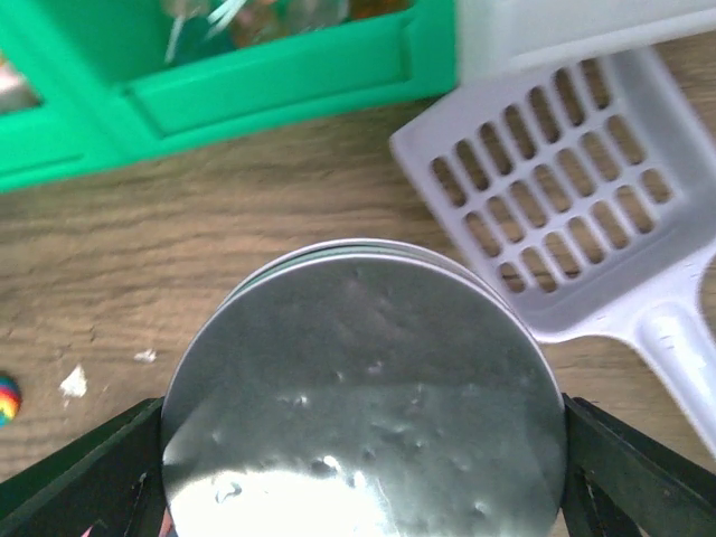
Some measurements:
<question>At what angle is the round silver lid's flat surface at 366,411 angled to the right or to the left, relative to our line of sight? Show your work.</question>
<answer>Normal (right, down, forward): (-0.02, 0.07, -1.00)
Result: 0 deg</answer>
